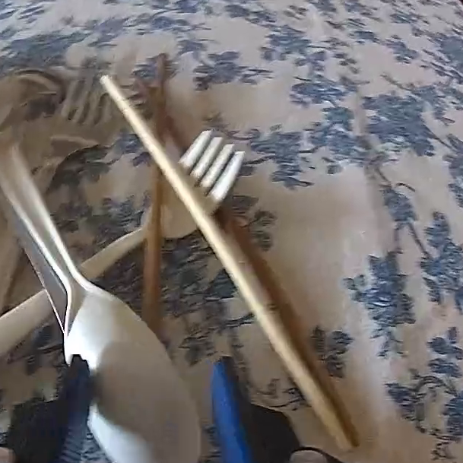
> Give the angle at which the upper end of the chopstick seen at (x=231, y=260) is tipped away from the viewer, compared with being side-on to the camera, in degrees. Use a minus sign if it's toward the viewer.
27
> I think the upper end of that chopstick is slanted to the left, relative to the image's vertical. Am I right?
yes
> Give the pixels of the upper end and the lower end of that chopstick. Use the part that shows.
(x=104, y=75) and (x=349, y=450)
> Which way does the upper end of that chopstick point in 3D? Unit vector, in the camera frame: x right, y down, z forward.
x=-0.52, y=-0.75, z=0.41
